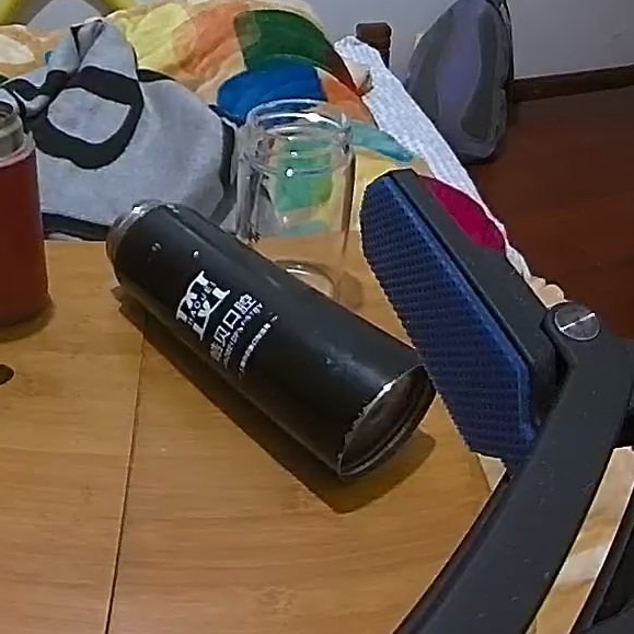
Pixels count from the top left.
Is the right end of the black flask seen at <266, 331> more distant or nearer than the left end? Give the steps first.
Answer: Ends: right <411, 436>; left <123, 217>
Axis, left to right (right, down, forward): [0.70, 0.49, -0.52]
Result: Nearer.
